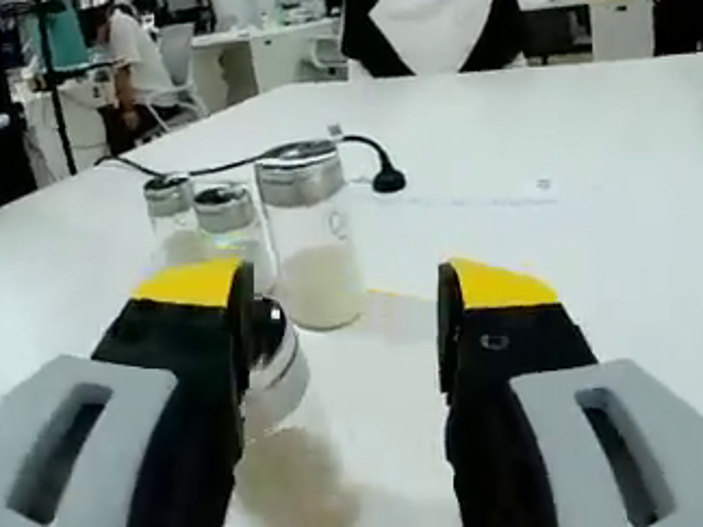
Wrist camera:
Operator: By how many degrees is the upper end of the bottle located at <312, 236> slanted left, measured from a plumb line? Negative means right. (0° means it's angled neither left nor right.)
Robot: -1
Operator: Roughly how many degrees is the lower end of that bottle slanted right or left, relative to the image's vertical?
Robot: 12 degrees right
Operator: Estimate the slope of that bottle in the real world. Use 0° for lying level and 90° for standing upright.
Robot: 89 degrees
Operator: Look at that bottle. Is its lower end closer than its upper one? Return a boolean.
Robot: false
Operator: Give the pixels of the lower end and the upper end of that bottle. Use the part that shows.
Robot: <332, 328> and <293, 143>
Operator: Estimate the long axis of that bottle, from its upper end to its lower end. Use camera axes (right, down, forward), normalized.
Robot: (0.14, 0.83, 0.55)
